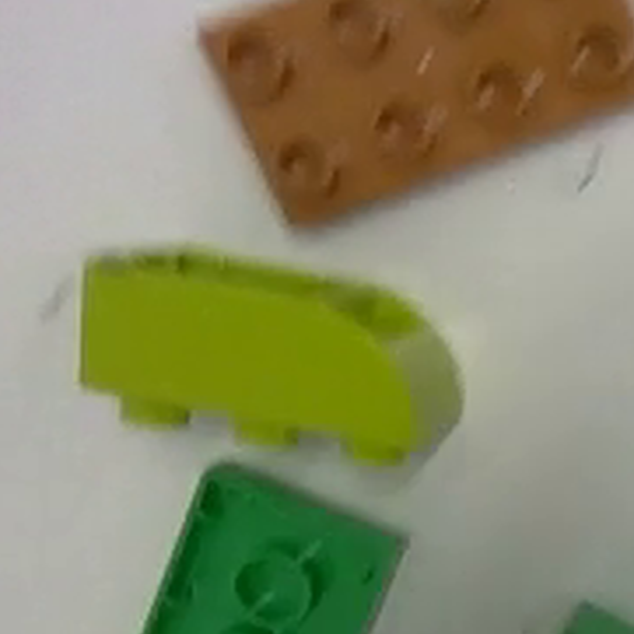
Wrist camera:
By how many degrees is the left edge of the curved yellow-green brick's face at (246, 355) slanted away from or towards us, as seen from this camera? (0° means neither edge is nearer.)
21 deg away from us
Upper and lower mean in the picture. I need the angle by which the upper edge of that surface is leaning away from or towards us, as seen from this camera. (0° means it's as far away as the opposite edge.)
7 deg towards us
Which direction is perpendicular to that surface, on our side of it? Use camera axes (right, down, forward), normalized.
[-0.32, 0.09, -0.94]
